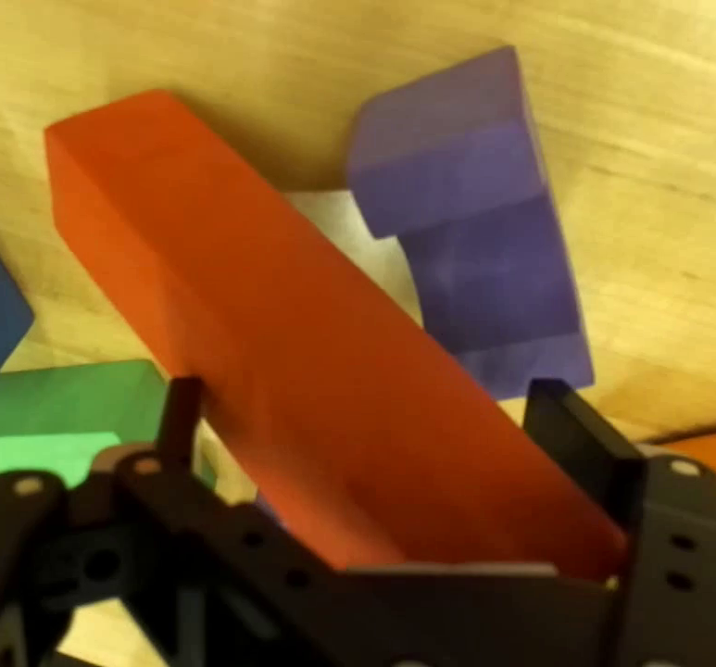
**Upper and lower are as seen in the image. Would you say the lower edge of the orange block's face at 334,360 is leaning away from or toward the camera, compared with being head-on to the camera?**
Toward.

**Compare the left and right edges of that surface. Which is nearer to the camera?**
The left edge.

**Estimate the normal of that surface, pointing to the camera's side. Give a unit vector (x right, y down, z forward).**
x=0.17, y=-0.56, z=-0.81

